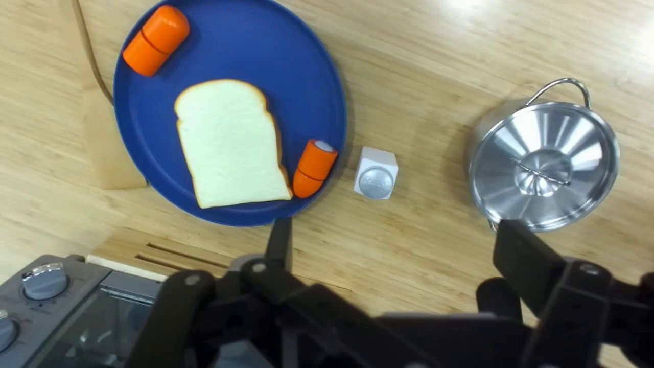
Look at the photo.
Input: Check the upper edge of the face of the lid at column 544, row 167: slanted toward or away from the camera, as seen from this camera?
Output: toward the camera
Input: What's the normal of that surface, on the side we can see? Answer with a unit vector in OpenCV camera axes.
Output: (-0.16, 0.39, -0.91)
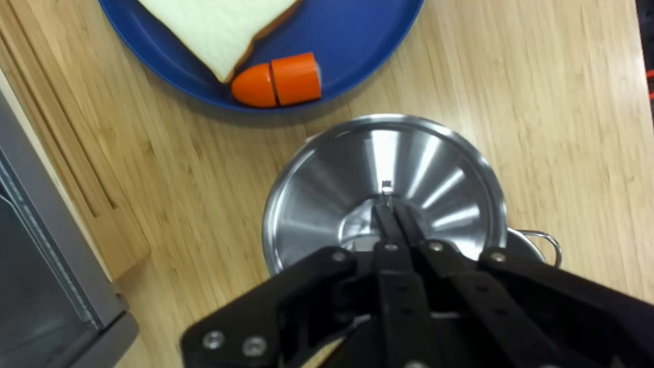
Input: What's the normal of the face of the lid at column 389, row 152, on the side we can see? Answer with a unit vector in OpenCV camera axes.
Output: (-0.02, 0.13, -0.99)
